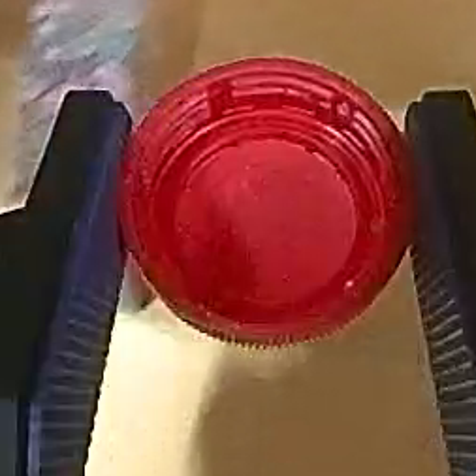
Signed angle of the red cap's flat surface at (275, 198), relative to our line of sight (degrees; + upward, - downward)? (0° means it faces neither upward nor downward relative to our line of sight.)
6

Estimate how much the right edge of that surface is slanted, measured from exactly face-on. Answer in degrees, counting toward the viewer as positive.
3

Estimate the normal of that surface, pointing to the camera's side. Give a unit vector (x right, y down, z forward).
x=-0.08, y=-0.06, z=-0.99

